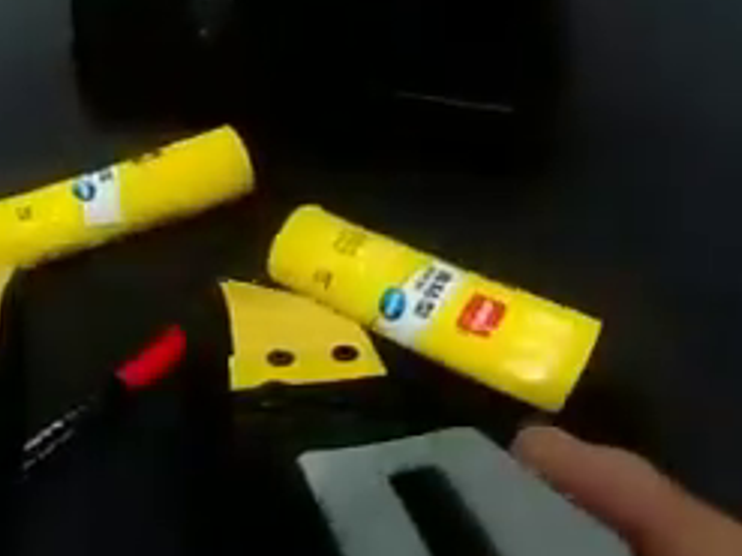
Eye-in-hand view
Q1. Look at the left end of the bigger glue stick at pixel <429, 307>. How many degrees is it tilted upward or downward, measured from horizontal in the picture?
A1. Up by 25°

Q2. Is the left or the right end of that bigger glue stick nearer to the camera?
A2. Right

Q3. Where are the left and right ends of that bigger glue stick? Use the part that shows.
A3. <278, 233> and <581, 371>

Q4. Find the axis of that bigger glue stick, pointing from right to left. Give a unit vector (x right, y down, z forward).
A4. x=-0.84, y=-0.43, z=0.31

